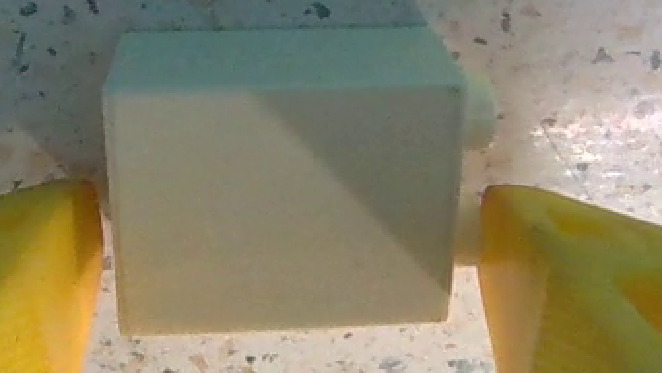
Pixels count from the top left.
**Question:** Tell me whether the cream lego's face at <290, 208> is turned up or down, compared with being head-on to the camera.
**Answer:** down

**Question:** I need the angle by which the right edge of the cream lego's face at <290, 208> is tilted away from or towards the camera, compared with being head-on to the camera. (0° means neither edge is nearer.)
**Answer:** 5 degrees away

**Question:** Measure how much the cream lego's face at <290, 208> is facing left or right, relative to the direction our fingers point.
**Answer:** 5 degrees right

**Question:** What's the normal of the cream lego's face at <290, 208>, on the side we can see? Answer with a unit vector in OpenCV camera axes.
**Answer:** x=0.13, y=0.50, z=-0.86

